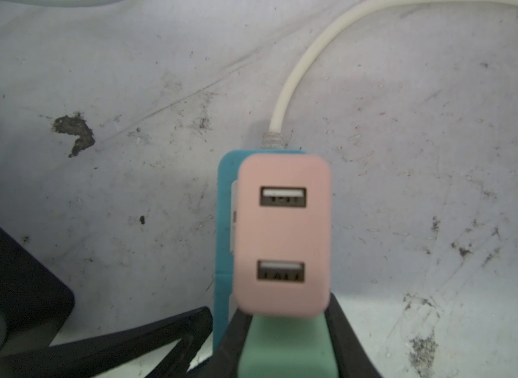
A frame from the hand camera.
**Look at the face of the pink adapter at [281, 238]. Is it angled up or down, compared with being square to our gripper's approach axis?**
up

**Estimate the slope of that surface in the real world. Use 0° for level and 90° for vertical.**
1 deg

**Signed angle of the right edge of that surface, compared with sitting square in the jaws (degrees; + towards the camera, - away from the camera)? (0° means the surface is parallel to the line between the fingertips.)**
5

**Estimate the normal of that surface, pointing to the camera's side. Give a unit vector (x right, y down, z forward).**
x=-0.20, y=-0.04, z=-0.98

